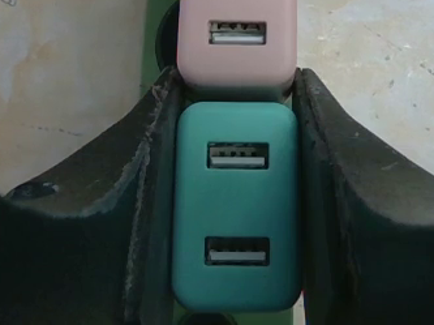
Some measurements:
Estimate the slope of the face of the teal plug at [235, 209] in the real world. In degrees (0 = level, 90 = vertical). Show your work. Normal (right, down, forward): [-0.04, -0.05, -1.00]
Up: [0.00, -0.12, -0.99]
Result: 4°
